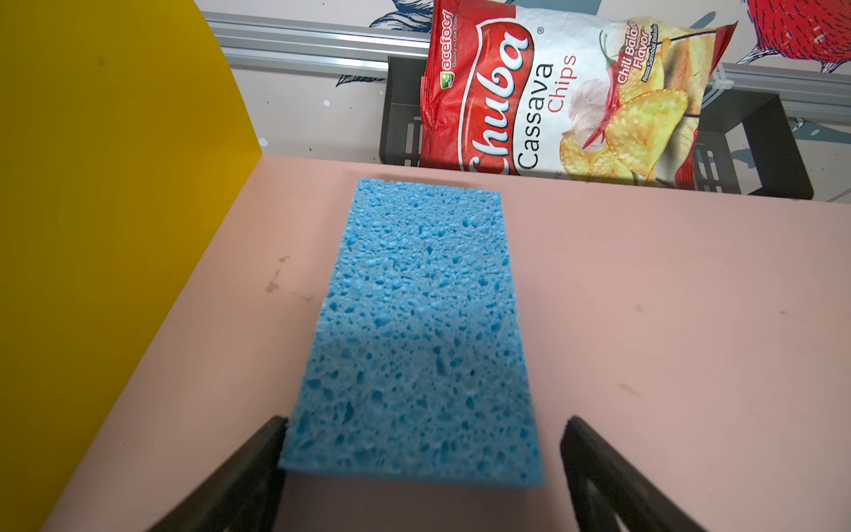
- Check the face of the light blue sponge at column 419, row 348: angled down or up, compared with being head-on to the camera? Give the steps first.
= Normal (right, down, forward): x=0.10, y=-0.61, z=-0.78
Result: up
